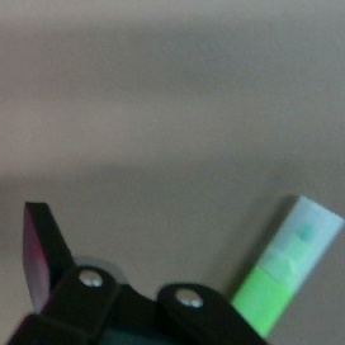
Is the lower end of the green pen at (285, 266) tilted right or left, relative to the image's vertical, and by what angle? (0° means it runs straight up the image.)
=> 32° left
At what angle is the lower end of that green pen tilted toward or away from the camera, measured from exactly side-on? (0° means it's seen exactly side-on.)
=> 7° away
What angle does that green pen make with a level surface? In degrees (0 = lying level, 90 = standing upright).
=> 2°
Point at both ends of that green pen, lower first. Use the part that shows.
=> (247, 325) and (323, 206)
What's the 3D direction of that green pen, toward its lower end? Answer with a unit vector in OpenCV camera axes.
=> (-0.51, 0.86, 0.08)
